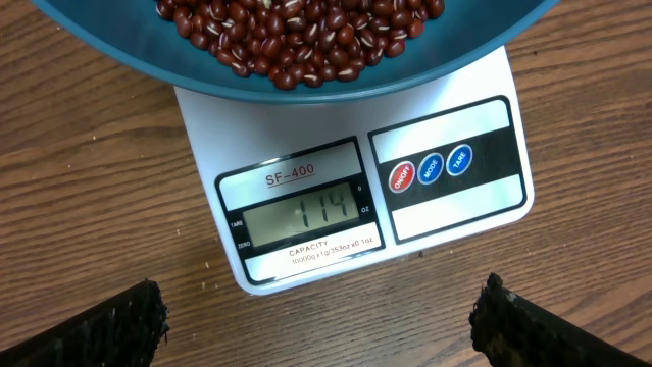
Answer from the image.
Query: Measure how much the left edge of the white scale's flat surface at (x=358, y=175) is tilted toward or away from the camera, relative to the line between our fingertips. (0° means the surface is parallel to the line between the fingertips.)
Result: toward by 4°
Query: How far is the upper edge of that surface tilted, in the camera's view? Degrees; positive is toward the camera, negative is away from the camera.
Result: 6
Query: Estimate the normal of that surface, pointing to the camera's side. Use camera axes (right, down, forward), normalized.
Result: (0.06, 0.13, -0.99)
